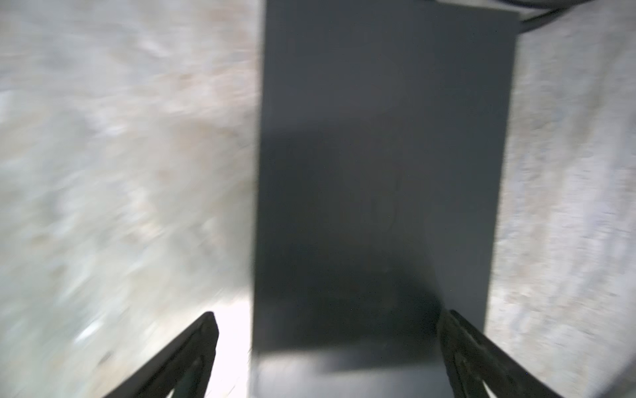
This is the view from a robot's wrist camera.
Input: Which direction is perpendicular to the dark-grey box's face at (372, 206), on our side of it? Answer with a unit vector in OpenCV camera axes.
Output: [-0.01, 0.07, -1.00]
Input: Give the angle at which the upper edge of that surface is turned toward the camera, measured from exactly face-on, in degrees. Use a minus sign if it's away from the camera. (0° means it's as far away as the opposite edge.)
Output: 6
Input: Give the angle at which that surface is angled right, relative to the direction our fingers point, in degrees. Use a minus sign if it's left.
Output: 1
